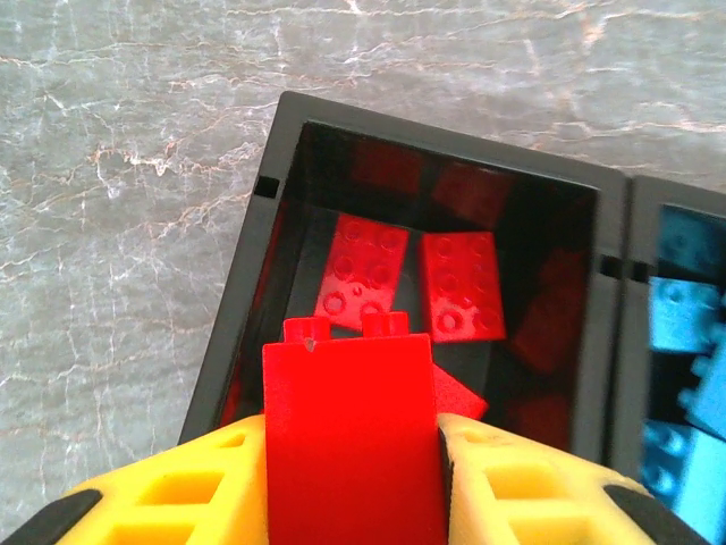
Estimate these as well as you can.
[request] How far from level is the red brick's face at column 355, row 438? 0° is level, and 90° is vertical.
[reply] 2°
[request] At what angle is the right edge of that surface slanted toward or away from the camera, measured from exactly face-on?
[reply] away by 1°
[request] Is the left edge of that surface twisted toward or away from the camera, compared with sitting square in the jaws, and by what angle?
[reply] toward by 3°
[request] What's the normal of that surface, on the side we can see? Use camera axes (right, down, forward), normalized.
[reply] x=0.04, y=-0.19, z=-0.98
